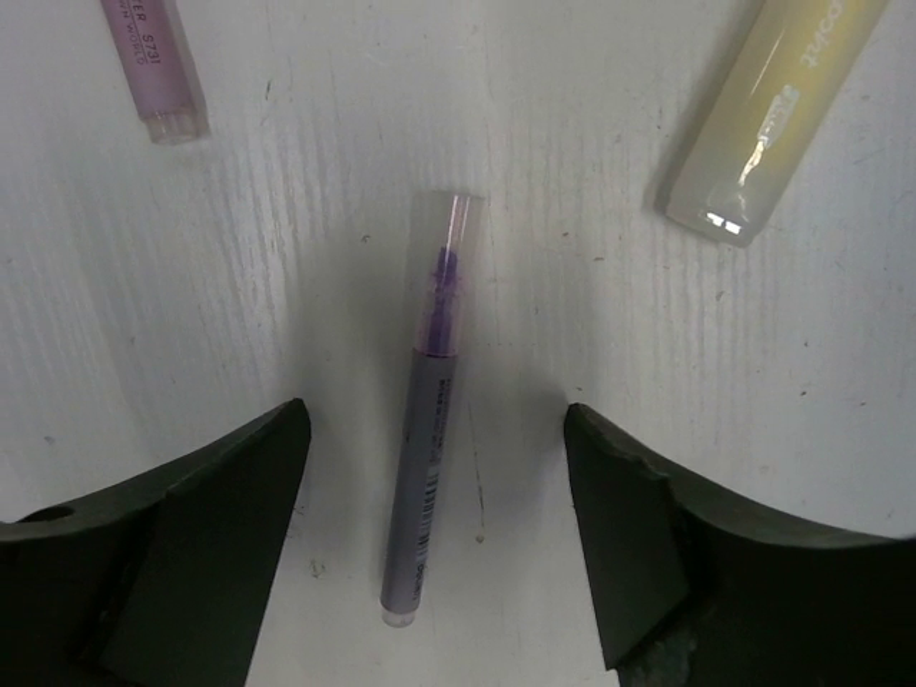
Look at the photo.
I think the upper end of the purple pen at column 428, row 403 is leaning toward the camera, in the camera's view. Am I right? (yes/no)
yes
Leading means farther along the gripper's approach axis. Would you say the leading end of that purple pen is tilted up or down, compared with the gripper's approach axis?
up
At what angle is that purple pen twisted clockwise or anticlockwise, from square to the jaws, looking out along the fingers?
clockwise by 10°
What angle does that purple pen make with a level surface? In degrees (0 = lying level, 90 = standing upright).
2°
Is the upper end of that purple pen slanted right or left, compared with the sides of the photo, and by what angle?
right by 8°
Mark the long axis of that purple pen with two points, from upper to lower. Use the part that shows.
column 458, row 194 and column 396, row 626
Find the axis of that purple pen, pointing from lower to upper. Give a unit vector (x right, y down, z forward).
[0.15, -0.96, -0.22]
